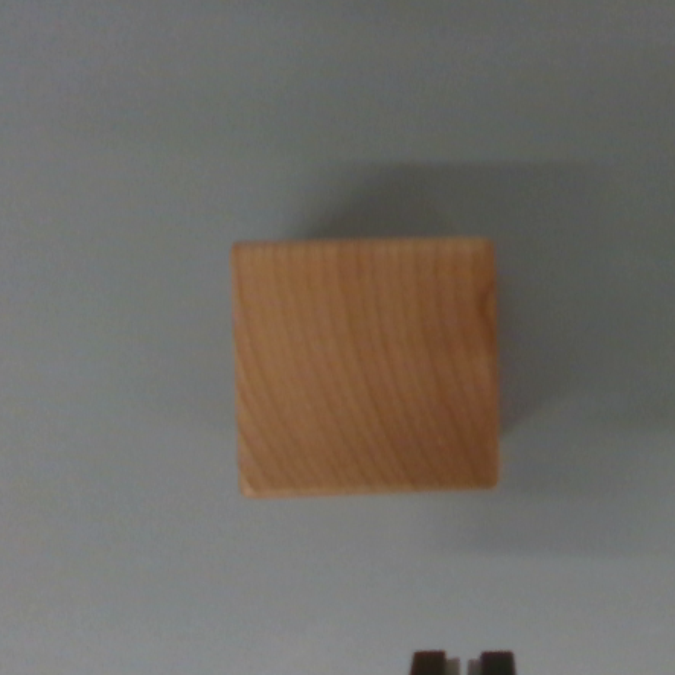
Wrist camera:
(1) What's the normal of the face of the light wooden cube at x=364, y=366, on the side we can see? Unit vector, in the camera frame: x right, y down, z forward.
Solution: (-0.08, 0.00, -1.00)
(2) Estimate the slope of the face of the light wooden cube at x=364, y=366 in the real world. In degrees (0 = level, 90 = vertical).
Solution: 0°.
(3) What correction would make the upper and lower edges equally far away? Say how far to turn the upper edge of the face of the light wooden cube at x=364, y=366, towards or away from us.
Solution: Turn it away from us by 2°.
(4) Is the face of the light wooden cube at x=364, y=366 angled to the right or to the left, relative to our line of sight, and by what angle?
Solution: To the left by 3°.
